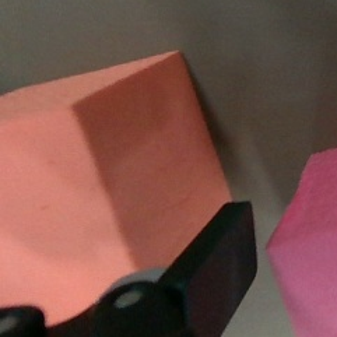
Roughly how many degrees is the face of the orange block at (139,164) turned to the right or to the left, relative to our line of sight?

To the right by 53°

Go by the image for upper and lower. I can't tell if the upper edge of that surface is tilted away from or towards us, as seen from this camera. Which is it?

Away from us

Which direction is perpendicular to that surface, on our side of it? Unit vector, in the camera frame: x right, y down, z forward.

[0.81, -0.15, -0.56]

